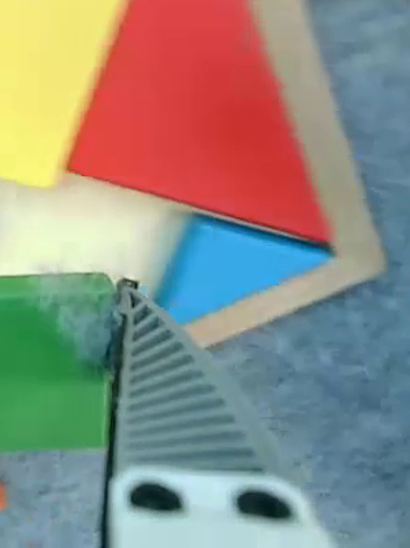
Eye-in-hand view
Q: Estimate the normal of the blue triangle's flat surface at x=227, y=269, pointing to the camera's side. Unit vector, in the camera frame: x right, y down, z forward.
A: [0.27, 0.48, -0.83]
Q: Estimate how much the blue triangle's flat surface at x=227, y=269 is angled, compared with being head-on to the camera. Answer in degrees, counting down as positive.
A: 30
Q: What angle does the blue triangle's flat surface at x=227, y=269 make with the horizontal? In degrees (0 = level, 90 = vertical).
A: 1 degree
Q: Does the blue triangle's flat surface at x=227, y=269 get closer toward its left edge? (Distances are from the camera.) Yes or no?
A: yes
